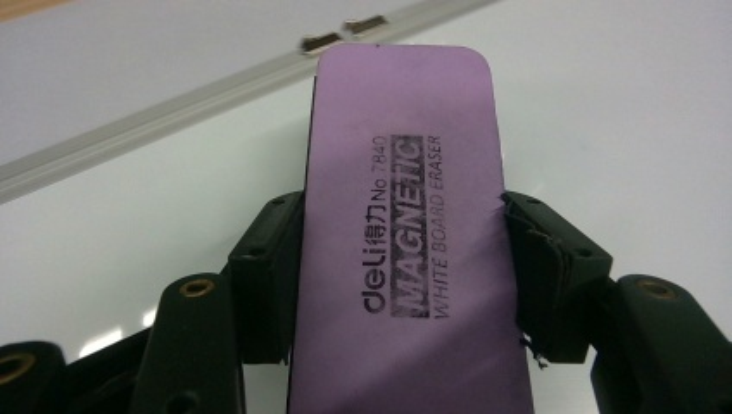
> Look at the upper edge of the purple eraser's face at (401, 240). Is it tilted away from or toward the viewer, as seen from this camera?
Away.
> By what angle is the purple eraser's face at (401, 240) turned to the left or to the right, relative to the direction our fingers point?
Right by 2 degrees.
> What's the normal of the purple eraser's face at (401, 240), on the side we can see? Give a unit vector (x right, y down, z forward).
x=0.03, y=-0.37, z=-0.93
